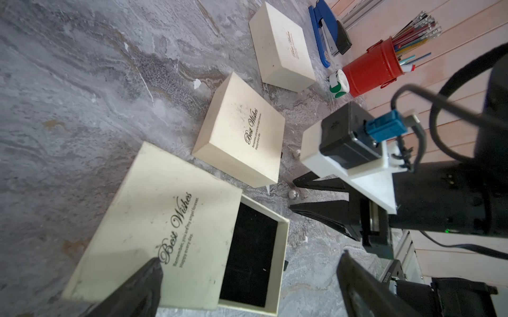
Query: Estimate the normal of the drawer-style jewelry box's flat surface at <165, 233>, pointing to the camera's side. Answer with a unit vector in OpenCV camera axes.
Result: [0.64, -0.24, -0.73]
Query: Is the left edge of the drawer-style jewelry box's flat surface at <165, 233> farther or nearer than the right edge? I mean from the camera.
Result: nearer
